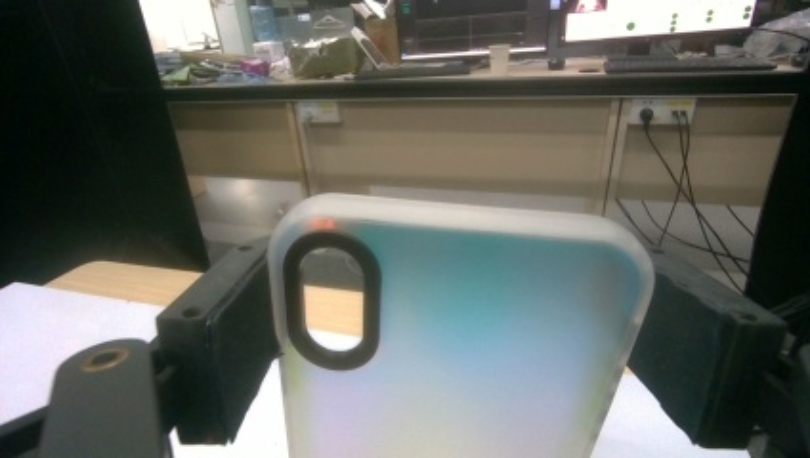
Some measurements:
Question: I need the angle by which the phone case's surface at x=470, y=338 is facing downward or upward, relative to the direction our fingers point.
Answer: 4° down

